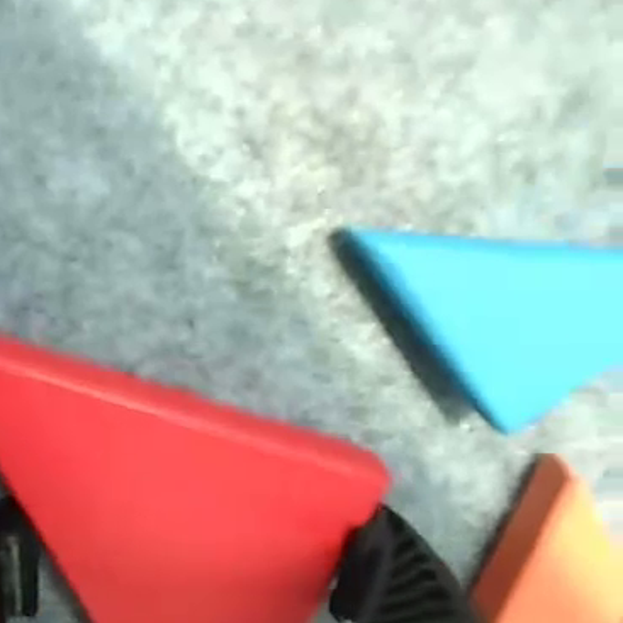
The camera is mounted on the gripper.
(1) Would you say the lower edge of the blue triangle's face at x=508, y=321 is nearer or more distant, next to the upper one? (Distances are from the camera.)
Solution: More distant.
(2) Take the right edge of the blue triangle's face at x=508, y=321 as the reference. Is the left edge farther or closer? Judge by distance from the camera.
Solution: Closer.
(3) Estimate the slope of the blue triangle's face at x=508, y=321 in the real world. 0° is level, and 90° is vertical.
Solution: 5°.
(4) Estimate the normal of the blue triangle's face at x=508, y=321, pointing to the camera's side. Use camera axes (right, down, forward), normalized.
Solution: (0.24, 0.25, -0.94)
